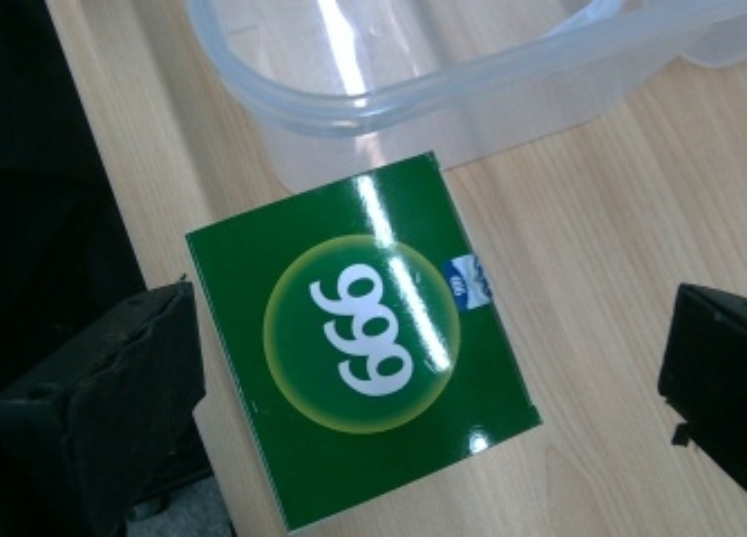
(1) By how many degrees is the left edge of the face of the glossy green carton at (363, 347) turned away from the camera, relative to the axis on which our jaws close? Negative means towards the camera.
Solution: -5
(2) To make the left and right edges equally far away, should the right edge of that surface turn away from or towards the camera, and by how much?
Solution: turn it towards the camera by 3°
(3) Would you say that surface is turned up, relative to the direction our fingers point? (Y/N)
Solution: Y
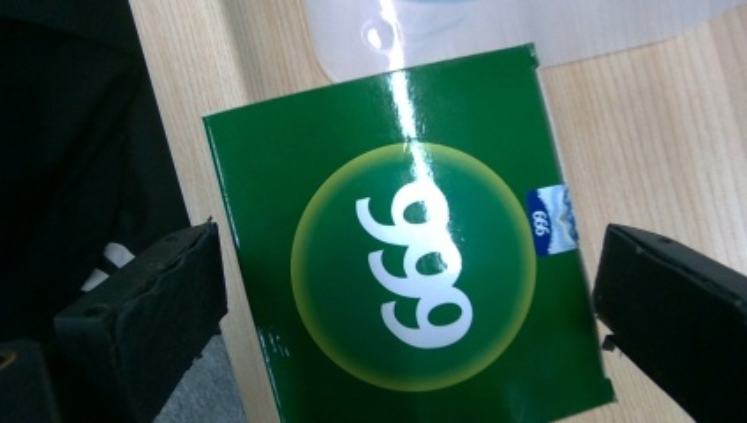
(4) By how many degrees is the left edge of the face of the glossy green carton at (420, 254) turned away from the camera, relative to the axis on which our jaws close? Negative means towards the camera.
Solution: -3
